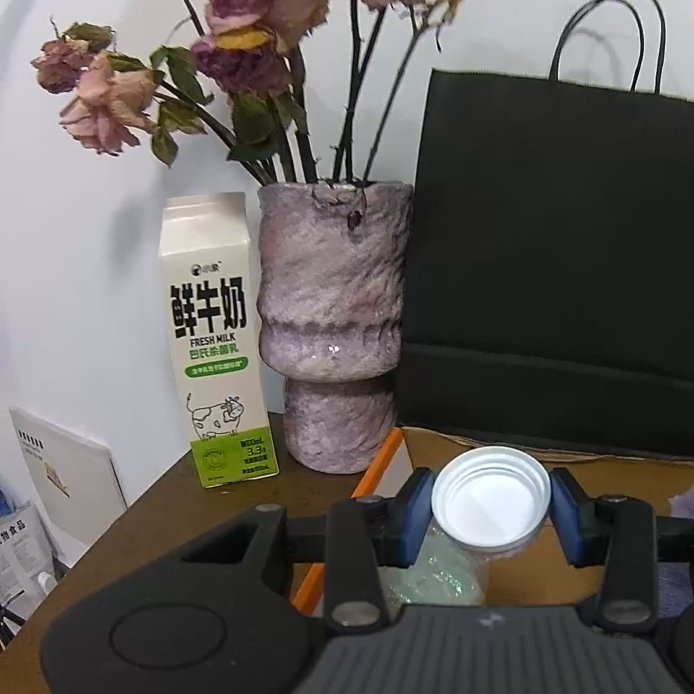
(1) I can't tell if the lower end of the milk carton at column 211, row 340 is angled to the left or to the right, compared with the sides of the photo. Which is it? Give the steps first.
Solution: Ends: lower column 243, row 482; upper column 198, row 195
Result: right
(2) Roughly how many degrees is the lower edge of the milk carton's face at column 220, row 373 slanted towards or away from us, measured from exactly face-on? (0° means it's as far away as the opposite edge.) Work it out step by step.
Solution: Normal (right, down, forward): [0.27, 0.31, -0.91]
Result: away by 21 degrees
